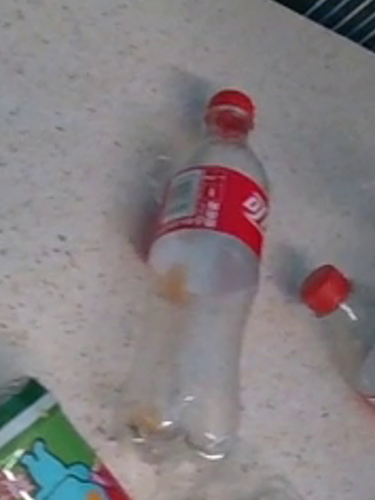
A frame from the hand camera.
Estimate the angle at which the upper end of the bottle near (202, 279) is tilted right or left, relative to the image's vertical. 9° right
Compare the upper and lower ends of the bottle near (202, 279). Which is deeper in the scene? The upper end
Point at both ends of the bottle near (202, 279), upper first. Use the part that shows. (233, 90) and (172, 463)
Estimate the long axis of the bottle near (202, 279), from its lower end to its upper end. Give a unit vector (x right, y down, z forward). [0.15, -0.84, 0.52]
